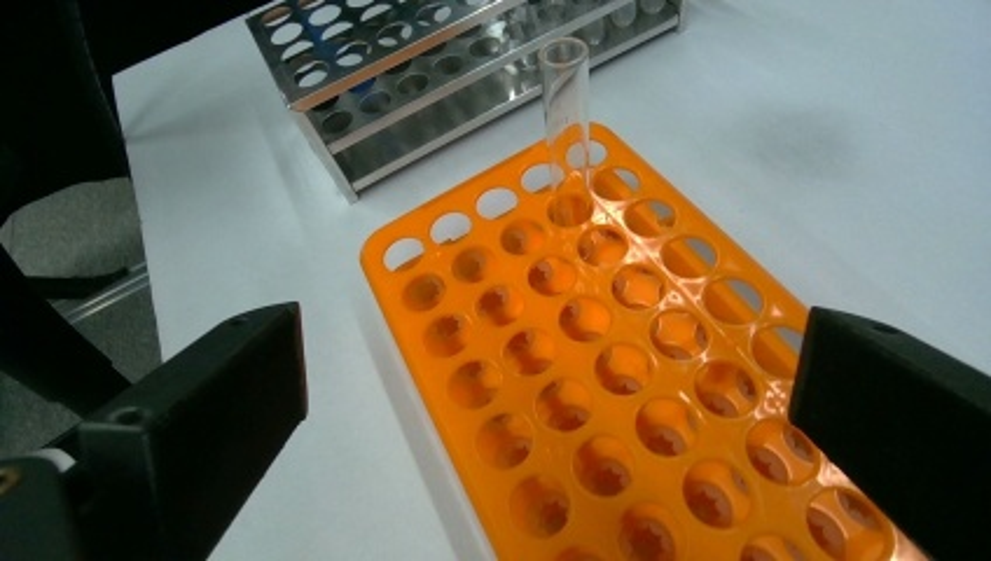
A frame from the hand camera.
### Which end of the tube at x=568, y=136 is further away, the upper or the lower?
the lower end

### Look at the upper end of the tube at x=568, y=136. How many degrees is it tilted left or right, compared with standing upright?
right by 2°

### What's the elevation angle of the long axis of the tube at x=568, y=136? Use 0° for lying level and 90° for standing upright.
88°

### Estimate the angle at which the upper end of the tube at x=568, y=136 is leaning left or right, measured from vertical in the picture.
left by 3°

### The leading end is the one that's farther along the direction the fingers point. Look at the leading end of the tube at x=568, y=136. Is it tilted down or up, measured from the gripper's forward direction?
down

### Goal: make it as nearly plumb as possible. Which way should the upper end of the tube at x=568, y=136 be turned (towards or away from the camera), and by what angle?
turn it away from the camera by 2°

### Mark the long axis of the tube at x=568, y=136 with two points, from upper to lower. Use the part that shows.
x=562, y=38 and x=573, y=225

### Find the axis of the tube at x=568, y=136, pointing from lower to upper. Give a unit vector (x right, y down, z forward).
[-0.16, -0.50, -0.85]

